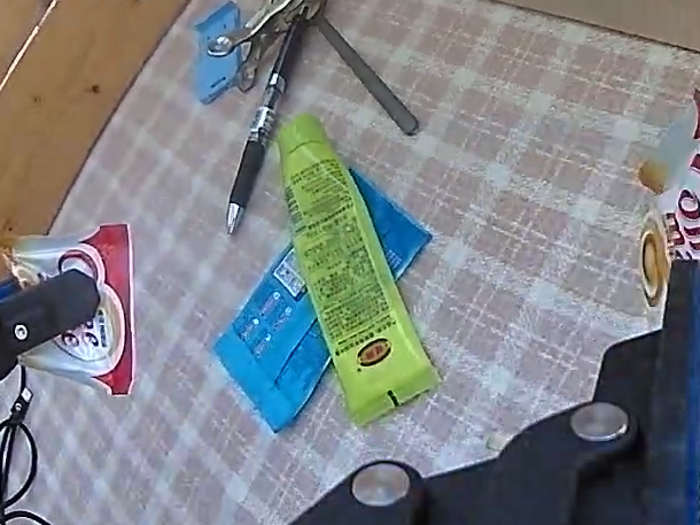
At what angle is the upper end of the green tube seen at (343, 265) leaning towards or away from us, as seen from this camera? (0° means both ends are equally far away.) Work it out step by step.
Ends: upper (297, 115); lower (401, 410)
Axis, lower to upper (right, down, forward): (-0.30, -0.85, 0.43)
Result: Away from us by 27 degrees.
